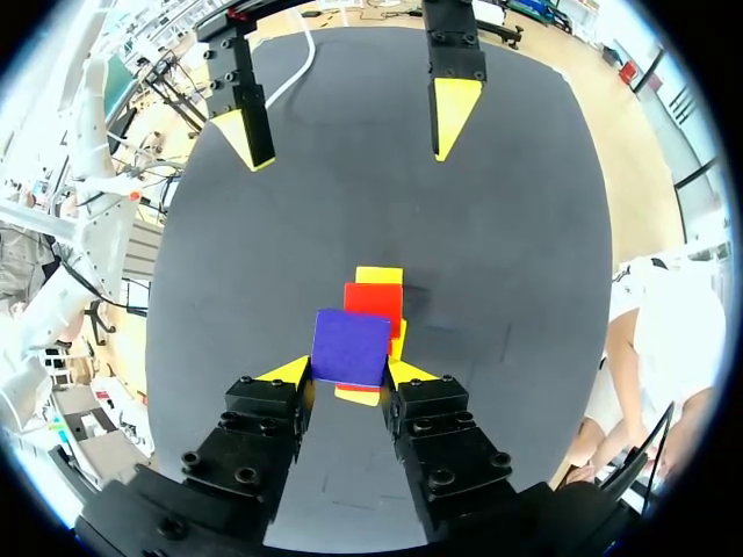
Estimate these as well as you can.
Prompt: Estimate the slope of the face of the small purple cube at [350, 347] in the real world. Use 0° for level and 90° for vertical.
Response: 6 degrees

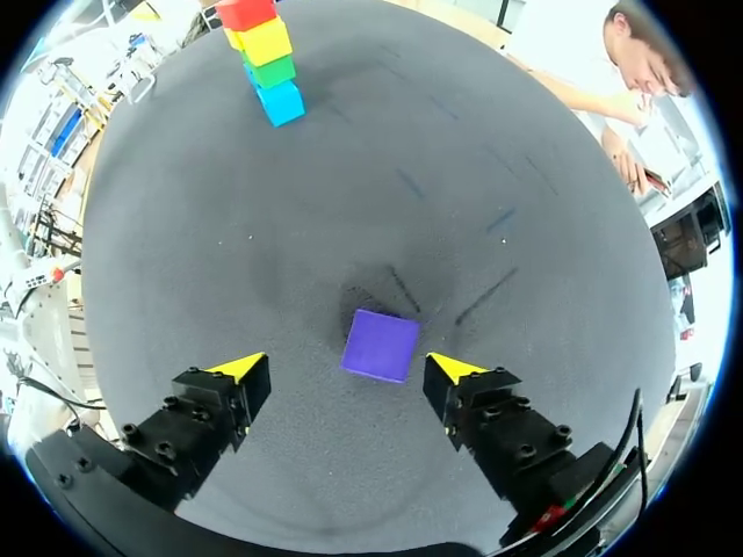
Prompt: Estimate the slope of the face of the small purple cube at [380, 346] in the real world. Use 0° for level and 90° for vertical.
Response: 1 degree

